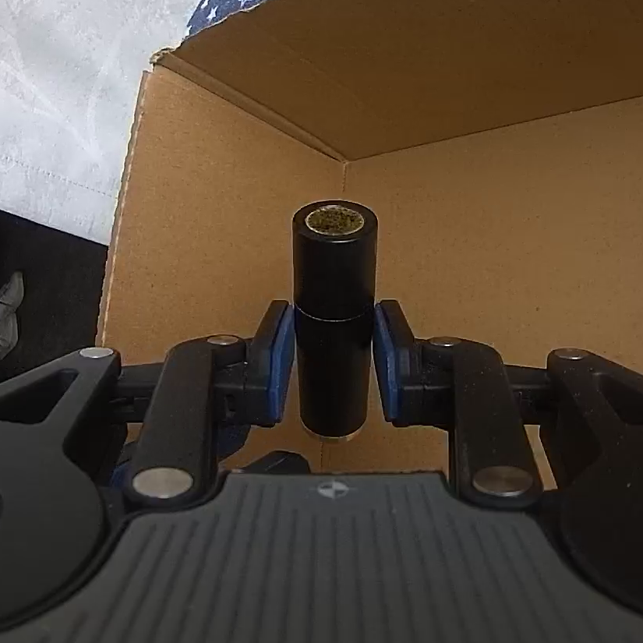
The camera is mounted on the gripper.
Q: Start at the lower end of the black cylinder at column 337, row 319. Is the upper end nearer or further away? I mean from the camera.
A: nearer
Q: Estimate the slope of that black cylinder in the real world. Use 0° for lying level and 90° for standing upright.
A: 32 degrees
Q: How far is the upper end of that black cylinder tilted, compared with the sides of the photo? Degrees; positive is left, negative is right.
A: -3
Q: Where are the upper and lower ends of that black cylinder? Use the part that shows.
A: column 342, row 201 and column 331, row 437
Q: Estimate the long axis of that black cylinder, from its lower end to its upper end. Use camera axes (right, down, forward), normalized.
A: (0.03, -0.80, -0.60)
